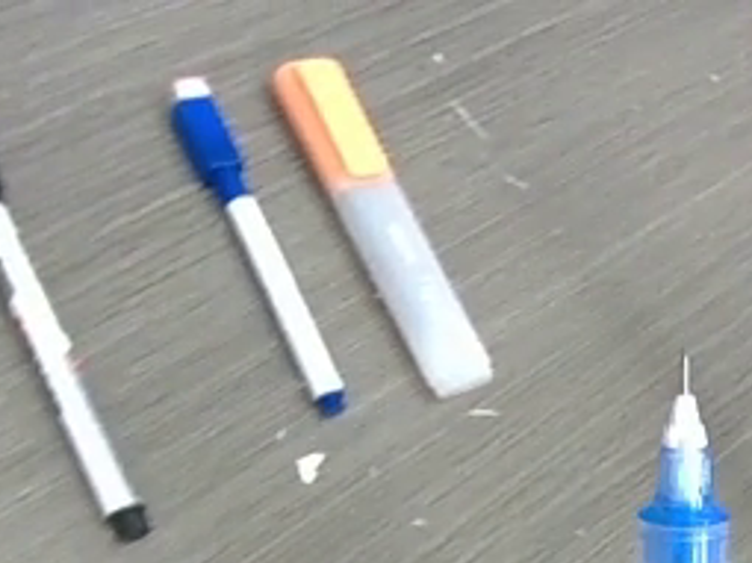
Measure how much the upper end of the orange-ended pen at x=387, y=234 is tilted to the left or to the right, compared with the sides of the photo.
left by 28 degrees
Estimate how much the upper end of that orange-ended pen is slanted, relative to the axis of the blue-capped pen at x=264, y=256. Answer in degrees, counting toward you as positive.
1
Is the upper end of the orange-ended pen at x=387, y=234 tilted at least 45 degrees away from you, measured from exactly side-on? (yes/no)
no
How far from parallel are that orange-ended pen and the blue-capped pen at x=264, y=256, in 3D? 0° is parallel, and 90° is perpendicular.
2 degrees
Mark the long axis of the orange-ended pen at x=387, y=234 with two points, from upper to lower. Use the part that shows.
x=294, y=59 and x=469, y=389
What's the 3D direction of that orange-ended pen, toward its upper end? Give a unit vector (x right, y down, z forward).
(-0.44, -0.84, 0.32)
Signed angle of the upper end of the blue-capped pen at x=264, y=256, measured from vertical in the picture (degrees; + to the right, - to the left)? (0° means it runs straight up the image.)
-27
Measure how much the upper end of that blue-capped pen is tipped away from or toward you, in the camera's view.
away by 23 degrees
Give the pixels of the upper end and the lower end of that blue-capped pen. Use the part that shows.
x=177, y=81 and x=342, y=410
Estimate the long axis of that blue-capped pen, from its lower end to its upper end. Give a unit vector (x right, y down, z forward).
(-0.41, -0.85, 0.34)
